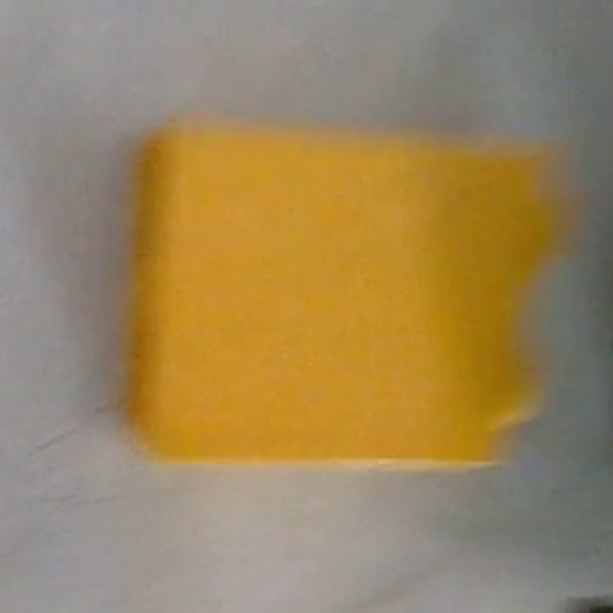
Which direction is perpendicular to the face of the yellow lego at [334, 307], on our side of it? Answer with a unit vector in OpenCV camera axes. (0.33, 0.08, -0.94)
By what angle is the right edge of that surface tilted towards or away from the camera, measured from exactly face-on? away by 21°
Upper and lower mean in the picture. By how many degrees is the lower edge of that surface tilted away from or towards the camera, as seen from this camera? away by 5°
